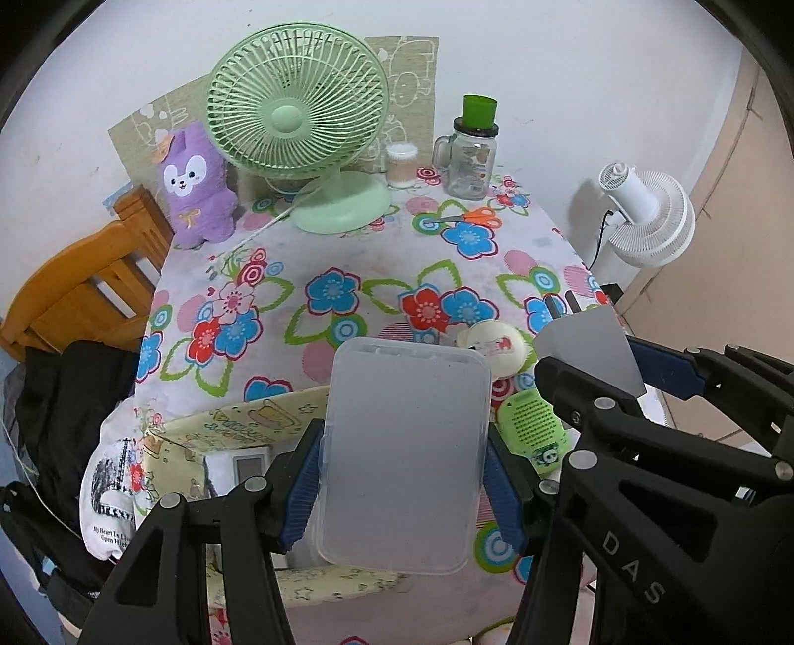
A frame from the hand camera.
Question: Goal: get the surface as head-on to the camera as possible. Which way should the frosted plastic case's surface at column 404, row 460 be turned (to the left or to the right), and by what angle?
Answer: turn it 1° to the left

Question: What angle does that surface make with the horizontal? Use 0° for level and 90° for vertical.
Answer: 14°

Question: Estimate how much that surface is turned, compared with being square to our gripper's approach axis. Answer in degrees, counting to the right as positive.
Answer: -1

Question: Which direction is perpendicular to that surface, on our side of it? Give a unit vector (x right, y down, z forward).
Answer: [0.00, -0.32, -0.95]

